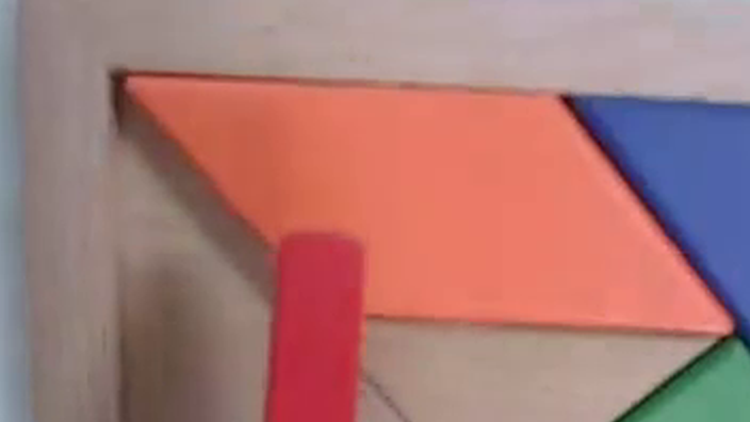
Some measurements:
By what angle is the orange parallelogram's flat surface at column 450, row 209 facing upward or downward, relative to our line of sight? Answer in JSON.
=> {"direction": "down", "degrees": 3}
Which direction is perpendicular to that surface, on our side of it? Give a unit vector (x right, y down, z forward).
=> [0.02, 0.06, -1.00]
